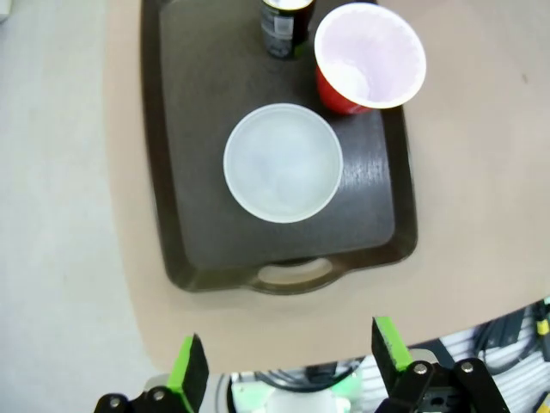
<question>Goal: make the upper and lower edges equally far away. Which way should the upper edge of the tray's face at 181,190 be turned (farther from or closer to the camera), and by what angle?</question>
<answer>turn it farther from the camera by 1°</answer>
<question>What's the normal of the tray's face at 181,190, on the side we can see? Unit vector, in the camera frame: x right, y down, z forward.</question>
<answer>(0.01, 0.07, -1.00)</answer>
